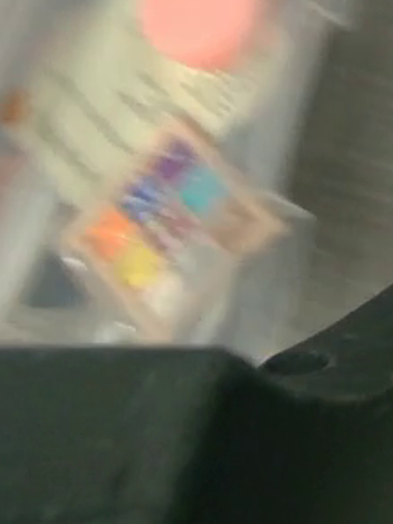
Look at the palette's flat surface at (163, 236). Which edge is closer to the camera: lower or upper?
The lower edge.

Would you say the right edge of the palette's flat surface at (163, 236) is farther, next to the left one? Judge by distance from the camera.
No.

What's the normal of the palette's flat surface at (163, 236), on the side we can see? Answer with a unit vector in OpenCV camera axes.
x=-0.59, y=-0.11, z=-0.80

